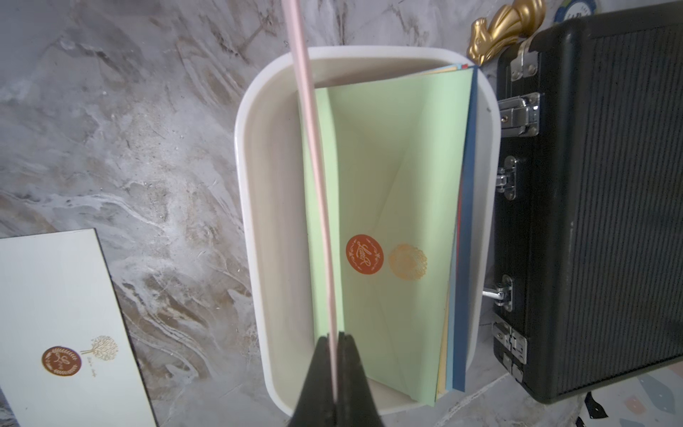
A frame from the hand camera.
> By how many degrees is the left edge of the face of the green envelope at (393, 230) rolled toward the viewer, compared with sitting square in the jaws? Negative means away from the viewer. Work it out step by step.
Normal (right, down, forward): x=-0.42, y=0.28, z=-0.86
Line between the fingertips: x=1.00, y=0.01, z=0.02
Result: -26
